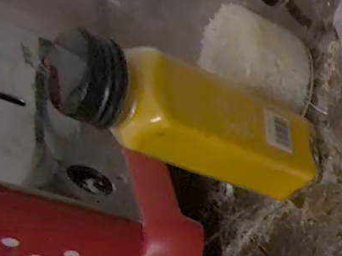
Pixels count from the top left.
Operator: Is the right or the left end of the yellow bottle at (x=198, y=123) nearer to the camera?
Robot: Left.
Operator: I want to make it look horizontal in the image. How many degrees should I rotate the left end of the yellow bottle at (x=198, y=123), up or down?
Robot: Turn it down by 22 degrees.
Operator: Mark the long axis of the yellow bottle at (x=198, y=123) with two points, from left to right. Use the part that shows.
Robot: (x=45, y=61) and (x=316, y=170)
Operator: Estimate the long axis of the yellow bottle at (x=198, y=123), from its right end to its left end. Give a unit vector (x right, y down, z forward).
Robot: (-0.90, -0.26, -0.36)
